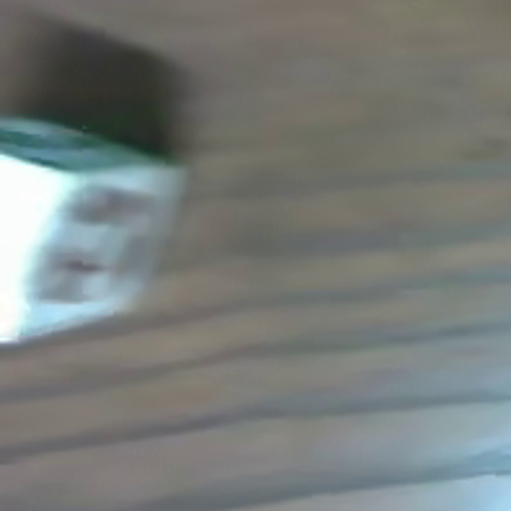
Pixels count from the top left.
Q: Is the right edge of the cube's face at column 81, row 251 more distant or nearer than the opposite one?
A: More distant
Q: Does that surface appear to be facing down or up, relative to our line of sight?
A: Down
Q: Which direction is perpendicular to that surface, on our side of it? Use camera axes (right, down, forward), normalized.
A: (0.85, 0.37, -0.37)
